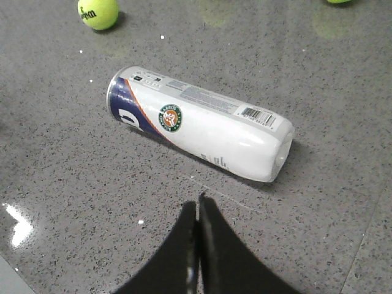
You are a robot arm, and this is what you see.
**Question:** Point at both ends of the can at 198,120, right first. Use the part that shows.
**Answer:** 286,158 and 109,82

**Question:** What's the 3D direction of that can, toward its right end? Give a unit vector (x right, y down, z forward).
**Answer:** x=0.81, y=0.39, z=-0.43

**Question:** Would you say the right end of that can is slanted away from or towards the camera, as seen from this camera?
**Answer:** Towards the camera.

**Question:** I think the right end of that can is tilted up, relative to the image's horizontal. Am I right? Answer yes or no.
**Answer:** No.

